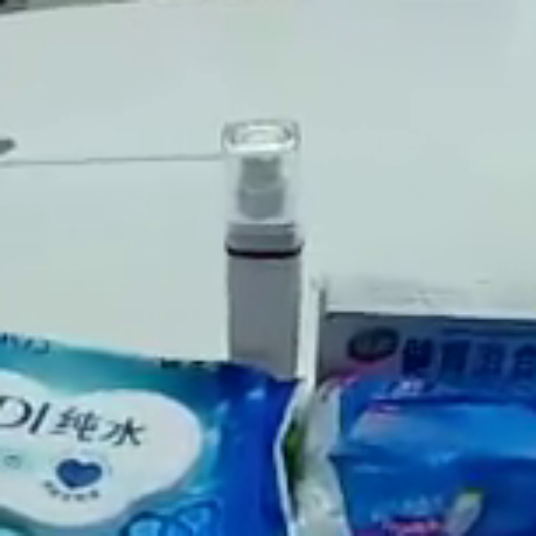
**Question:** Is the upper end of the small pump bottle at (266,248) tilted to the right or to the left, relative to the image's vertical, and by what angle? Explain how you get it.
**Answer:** Ends: upper (264,120); lower (261,376)
Result: to the right by 1°

